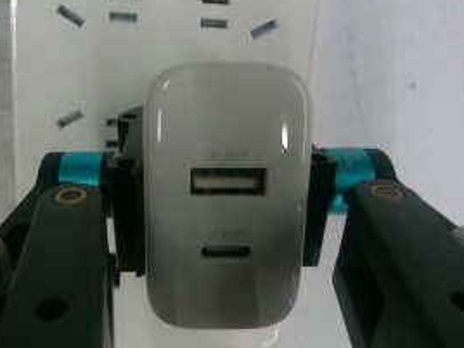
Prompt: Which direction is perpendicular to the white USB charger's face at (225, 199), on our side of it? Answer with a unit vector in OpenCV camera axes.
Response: [0.12, 0.23, -0.96]

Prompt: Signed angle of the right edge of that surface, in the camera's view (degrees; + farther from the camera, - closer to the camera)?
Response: 6

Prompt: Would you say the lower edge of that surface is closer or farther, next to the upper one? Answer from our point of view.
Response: farther

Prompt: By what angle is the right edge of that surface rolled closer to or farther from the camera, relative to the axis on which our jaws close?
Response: closer by 2 degrees

